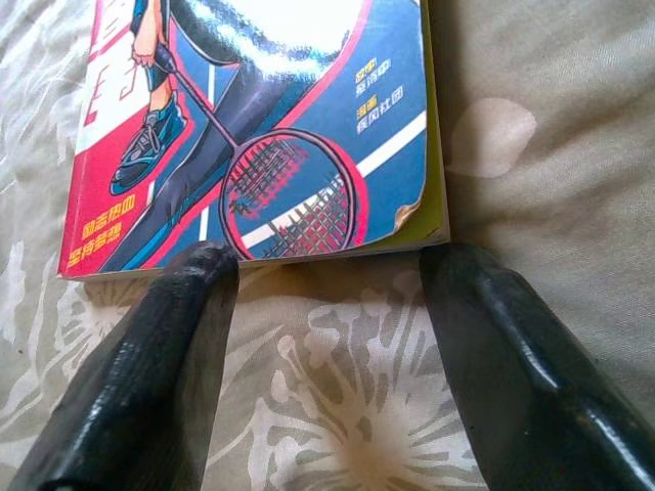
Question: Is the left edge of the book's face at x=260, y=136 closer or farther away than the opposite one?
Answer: Farther away

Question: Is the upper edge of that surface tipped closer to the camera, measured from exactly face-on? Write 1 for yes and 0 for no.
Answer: 0

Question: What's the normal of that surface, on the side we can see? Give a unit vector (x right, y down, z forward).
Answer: (-0.55, -0.15, -0.82)

